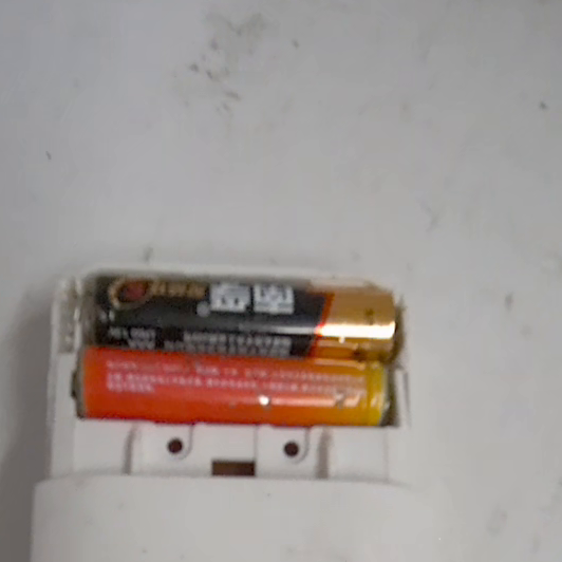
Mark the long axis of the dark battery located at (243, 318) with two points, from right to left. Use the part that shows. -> (400, 324) and (88, 312)
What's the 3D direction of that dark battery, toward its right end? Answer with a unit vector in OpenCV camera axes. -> x=1.00, y=0.05, z=0.01
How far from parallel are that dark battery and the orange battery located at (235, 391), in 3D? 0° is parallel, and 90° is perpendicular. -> 2 degrees.
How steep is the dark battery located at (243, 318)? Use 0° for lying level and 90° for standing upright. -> 7 degrees.
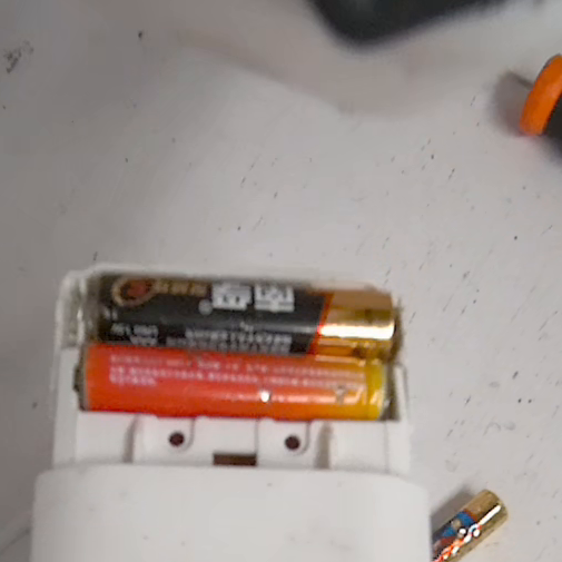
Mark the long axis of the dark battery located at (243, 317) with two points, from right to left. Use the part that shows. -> (399, 325) and (88, 309)
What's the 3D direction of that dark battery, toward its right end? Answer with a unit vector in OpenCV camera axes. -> x=0.99, y=0.06, z=0.13
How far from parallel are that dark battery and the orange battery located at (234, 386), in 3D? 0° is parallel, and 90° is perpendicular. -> 3 degrees.
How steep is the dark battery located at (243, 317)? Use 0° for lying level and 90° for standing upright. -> 5 degrees.
